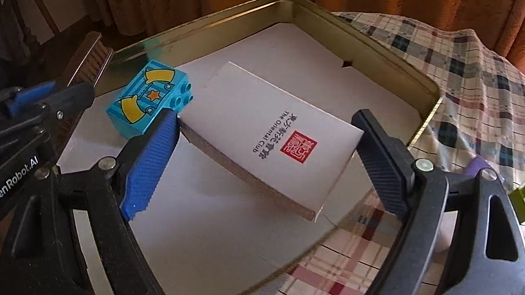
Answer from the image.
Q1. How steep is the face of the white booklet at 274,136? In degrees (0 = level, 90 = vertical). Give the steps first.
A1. Normal (right, down, forward): (-0.12, -0.35, -0.93)
Up: (0.02, -0.47, -0.88)
Result: 11 degrees

